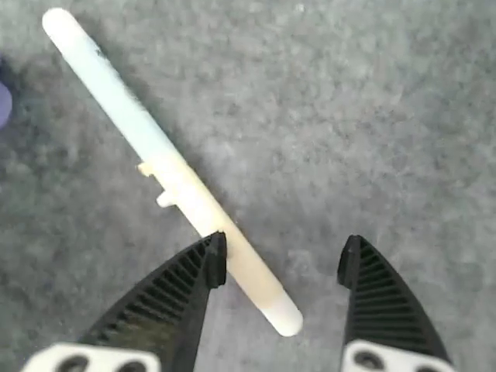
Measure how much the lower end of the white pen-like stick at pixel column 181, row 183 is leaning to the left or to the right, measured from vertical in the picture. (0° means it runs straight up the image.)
39 deg right.
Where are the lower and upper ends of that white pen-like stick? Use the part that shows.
column 299, row 330 and column 45, row 13
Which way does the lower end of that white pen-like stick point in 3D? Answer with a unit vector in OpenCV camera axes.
(0.63, 0.78, -0.03)
